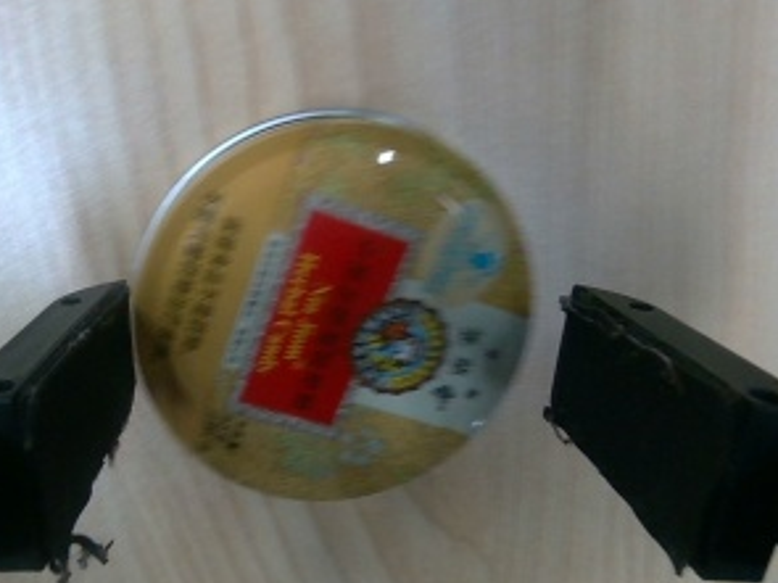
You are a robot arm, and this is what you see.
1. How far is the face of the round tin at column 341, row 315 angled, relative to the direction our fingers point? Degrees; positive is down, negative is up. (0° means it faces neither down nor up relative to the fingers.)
2
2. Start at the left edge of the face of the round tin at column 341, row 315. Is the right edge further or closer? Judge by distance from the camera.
further
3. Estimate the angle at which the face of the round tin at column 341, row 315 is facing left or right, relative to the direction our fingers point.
6 degrees right
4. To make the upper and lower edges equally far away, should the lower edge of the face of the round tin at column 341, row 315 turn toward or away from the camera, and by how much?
turn it 22 degrees toward the camera
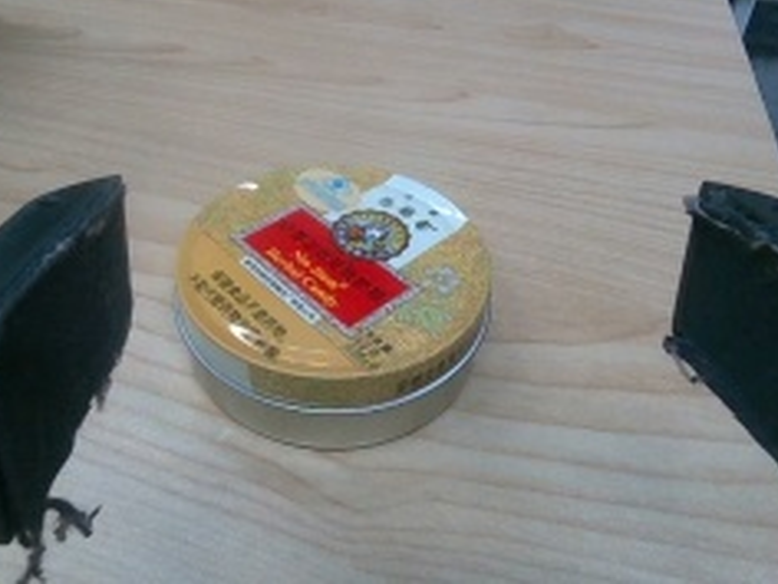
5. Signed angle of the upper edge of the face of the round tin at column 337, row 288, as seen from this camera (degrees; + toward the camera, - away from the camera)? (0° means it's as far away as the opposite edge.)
-45
